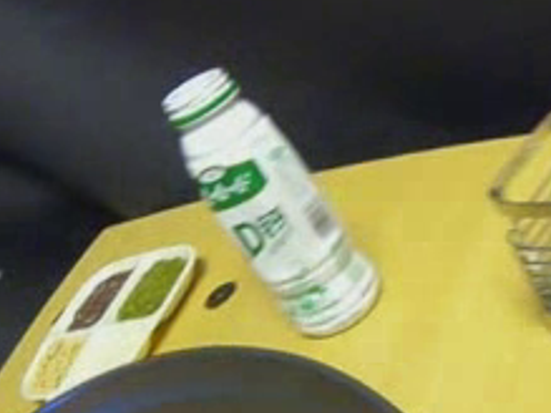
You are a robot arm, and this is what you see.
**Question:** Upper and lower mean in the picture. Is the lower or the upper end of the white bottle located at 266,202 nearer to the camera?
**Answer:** Upper.

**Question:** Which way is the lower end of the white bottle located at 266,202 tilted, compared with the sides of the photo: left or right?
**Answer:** Right.

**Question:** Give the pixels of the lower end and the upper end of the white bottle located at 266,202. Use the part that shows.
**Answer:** 351,323 and 187,80

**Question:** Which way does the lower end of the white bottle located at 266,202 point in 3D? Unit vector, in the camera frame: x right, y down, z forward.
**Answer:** x=0.49, y=0.77, z=0.40

